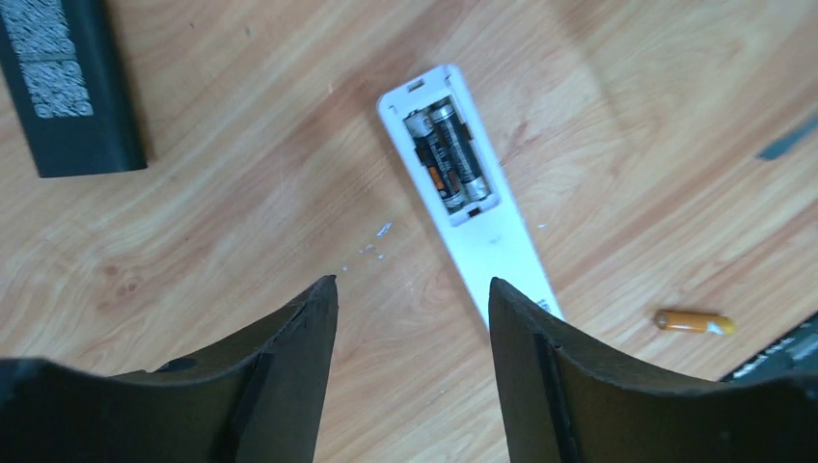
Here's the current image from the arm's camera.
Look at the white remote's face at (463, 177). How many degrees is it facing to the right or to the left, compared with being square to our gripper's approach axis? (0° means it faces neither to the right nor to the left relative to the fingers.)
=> 4° to the right
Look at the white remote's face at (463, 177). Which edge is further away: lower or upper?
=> the lower edge
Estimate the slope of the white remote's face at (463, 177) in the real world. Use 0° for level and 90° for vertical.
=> 3°
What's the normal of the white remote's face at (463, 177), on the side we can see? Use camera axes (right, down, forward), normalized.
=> (0.05, 0.31, -0.95)
